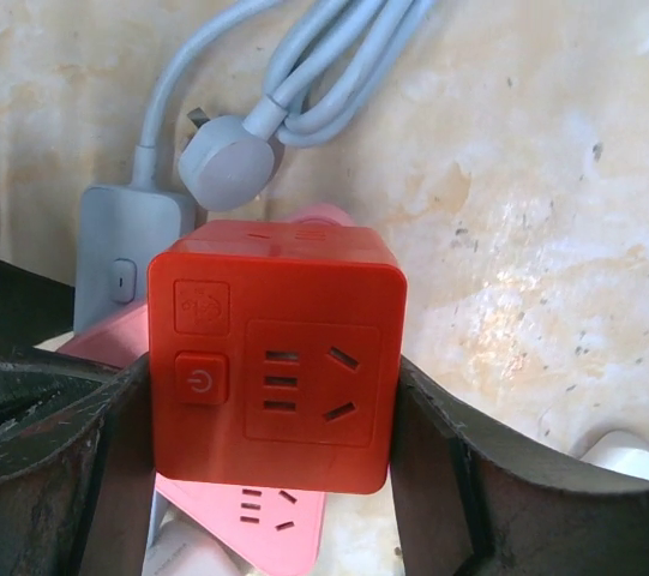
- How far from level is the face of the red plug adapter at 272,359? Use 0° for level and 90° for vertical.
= 6°.
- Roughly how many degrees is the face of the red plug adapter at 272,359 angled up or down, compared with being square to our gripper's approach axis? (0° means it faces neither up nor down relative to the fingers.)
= 36° up.
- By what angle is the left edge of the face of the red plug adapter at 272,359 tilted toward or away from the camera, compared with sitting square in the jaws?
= 4° away from the camera.
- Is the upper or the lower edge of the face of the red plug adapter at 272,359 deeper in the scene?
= The lower edge.
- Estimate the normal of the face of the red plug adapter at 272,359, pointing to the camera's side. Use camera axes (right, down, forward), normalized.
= (0.01, 0.24, -0.97)
